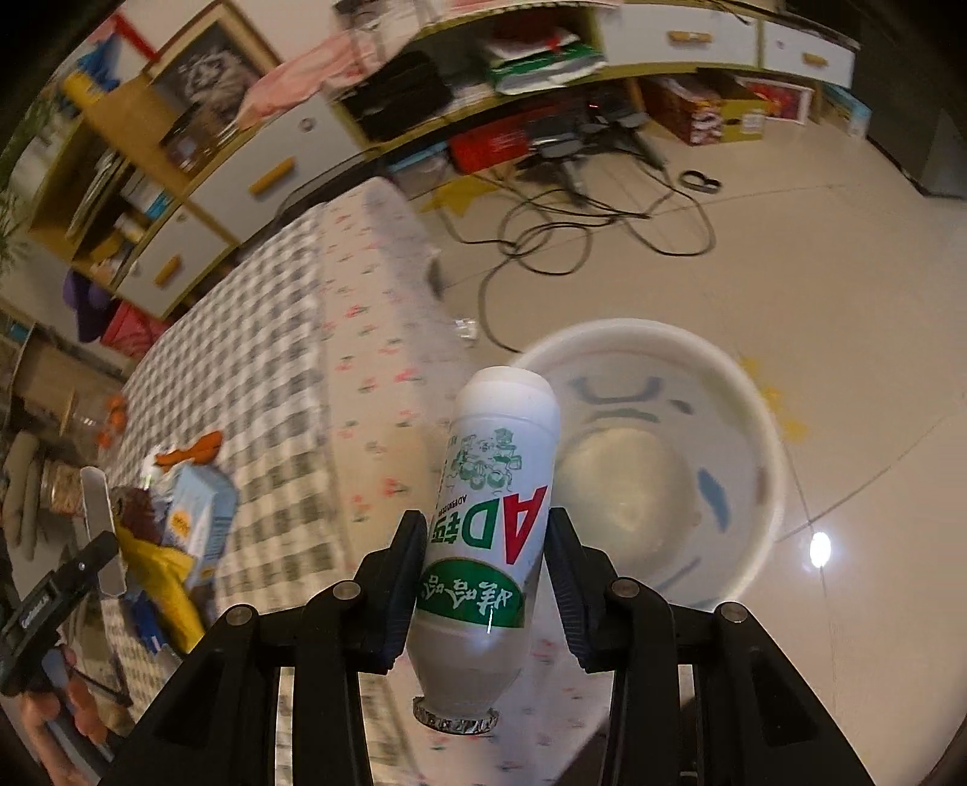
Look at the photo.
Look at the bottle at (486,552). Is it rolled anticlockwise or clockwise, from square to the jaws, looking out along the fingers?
Clockwise.
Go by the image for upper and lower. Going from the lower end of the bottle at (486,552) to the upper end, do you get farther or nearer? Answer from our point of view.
Farther.
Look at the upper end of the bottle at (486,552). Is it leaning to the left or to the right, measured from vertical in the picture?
Right.
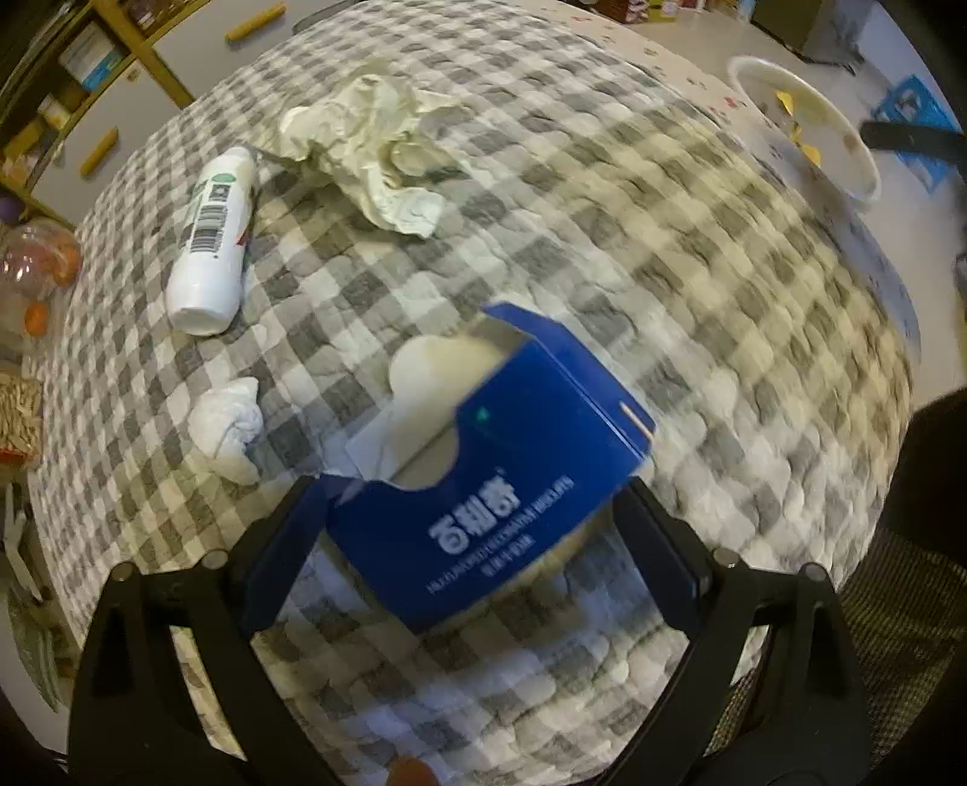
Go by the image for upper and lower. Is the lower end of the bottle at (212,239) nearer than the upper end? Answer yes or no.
Yes.
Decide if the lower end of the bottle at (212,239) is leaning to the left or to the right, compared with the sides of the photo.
Left.
